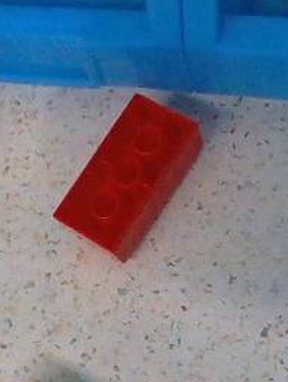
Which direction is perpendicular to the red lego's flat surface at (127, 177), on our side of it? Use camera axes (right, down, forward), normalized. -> x=-0.23, y=-0.35, z=-0.91
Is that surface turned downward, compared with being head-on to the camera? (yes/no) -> No.
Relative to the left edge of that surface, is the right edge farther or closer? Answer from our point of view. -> Closer.
